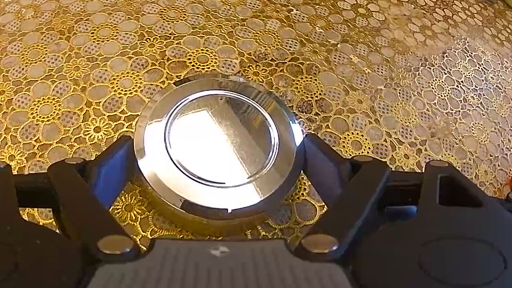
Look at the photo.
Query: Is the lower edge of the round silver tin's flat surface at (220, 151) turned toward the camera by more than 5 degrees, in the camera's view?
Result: yes
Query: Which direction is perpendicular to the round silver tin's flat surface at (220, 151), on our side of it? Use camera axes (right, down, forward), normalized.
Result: (0.16, -0.47, -0.87)
